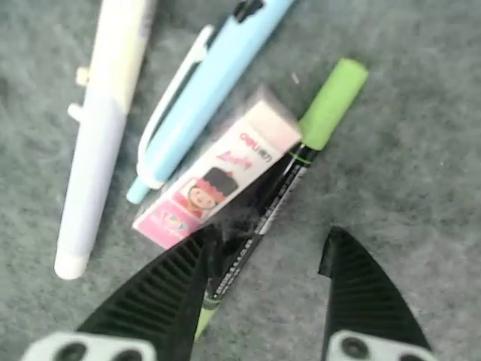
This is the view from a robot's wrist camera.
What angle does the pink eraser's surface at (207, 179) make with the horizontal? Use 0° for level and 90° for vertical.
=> 5 degrees.
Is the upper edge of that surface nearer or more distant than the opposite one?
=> Nearer.
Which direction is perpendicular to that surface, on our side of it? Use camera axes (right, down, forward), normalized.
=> (-0.05, 0.55, -0.83)
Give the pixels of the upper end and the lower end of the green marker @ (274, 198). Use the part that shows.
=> (356, 61) and (193, 335)
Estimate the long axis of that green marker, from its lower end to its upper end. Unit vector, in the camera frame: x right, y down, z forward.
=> (0.43, -0.81, -0.41)
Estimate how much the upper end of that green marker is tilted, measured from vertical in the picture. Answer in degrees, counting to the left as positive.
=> -31
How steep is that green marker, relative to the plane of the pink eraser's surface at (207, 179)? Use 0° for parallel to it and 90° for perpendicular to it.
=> 7 degrees.
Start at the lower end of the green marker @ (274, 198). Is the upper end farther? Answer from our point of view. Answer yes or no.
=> No.
